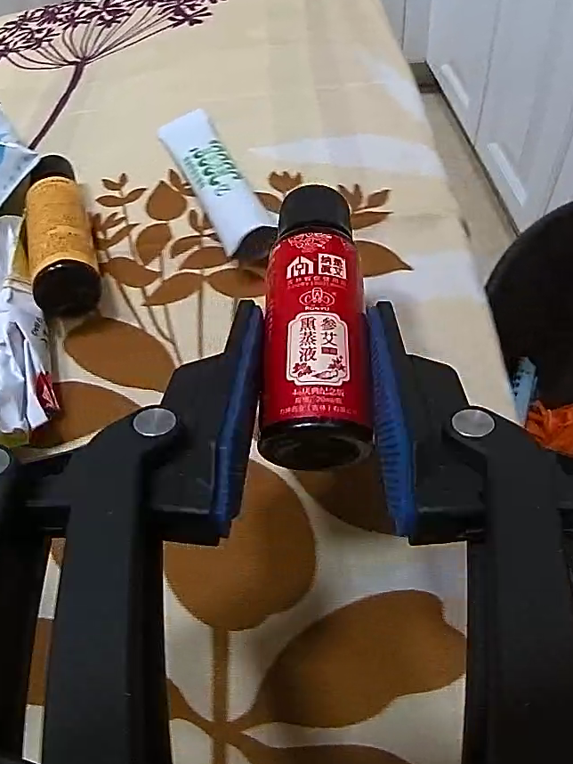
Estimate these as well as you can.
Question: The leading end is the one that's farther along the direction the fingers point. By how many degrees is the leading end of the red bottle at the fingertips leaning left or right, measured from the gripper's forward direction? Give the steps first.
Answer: Ends: upper (317, 184); lower (316, 469)
Axis, lower to upper (right, down, forward): x=0.03, y=-0.90, z=0.43
Fingers: x=0.05, y=-0.58, z=0.81
Result: 0°

